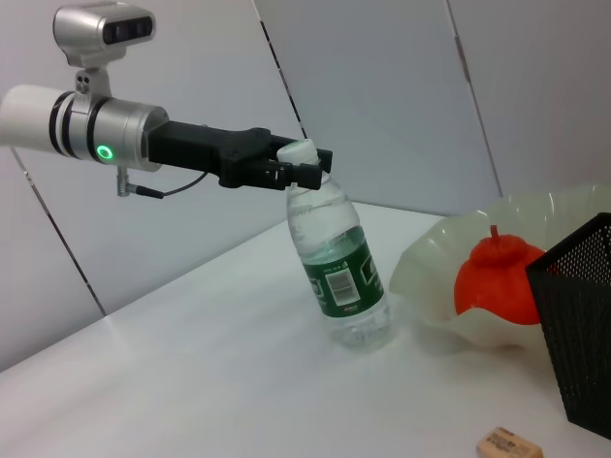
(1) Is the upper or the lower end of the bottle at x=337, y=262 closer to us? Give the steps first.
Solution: Ends: lower x=370, y=348; upper x=306, y=178
Axis, upper to lower (right, down, forward): x=0.35, y=0.92, z=0.18
Result: the upper end
